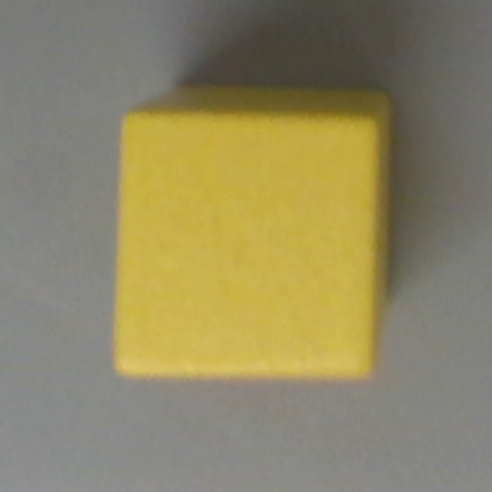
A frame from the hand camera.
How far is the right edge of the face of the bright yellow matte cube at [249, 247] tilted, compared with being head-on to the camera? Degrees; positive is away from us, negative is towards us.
-7
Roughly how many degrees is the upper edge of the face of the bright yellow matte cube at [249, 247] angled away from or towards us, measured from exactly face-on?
Towards by 8 deg
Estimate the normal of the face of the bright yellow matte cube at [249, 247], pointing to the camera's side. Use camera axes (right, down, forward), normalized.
x=-0.12, y=0.13, z=-0.98
